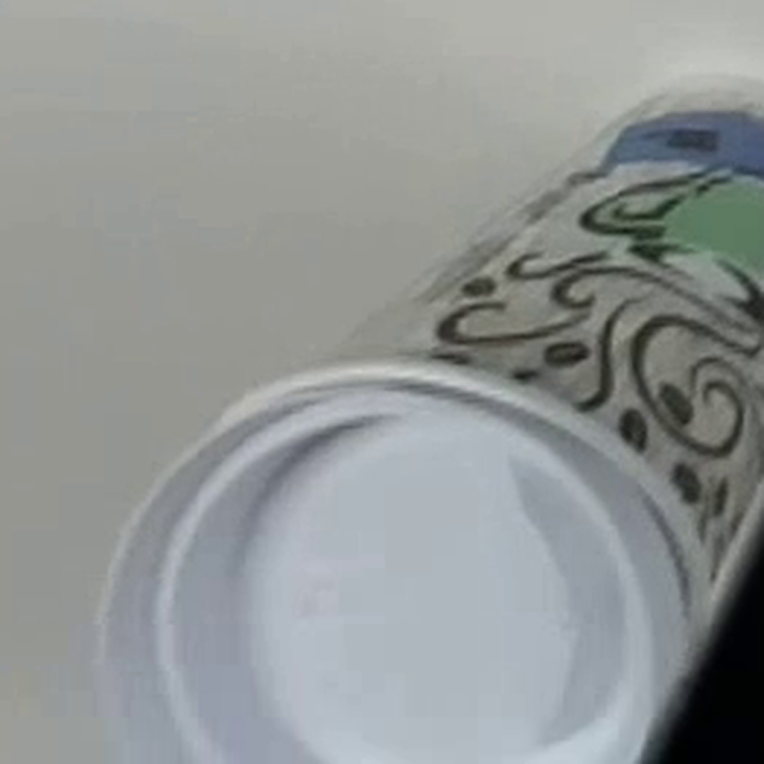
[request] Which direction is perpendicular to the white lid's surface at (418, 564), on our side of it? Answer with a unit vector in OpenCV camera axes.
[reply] (-0.53, 0.50, -0.69)
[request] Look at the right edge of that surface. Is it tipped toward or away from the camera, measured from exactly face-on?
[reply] toward
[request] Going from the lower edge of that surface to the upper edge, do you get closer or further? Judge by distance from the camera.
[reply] closer
